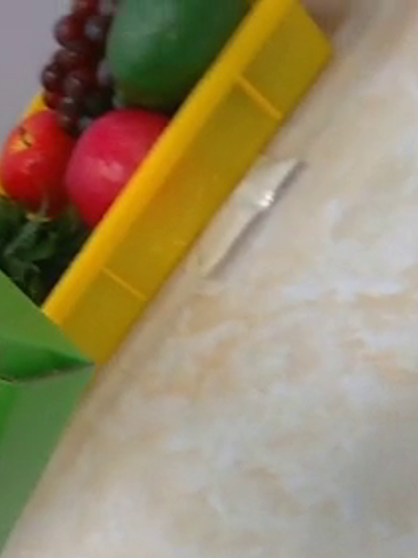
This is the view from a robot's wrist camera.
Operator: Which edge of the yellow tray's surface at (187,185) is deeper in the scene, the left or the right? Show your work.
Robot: Normal (right, down, forward): x=0.61, y=0.37, z=-0.70
Result: the right edge
